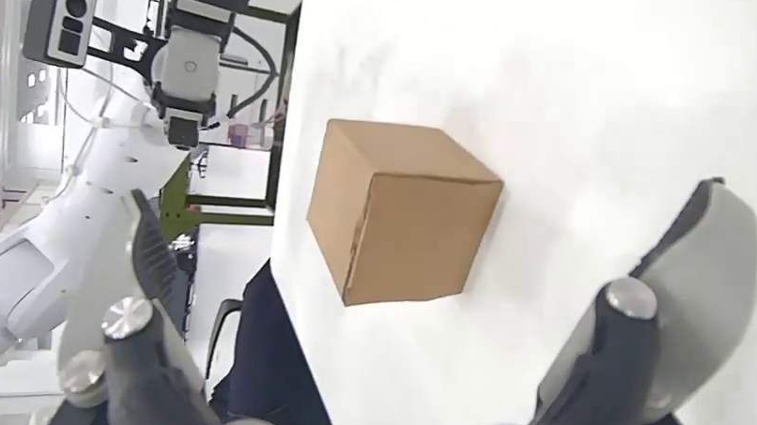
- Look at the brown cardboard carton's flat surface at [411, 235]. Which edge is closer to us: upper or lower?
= Upper
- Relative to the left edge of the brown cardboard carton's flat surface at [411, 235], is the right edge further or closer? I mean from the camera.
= Further
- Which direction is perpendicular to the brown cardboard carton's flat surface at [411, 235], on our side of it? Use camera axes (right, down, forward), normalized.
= x=0.26, y=0.53, z=-0.81
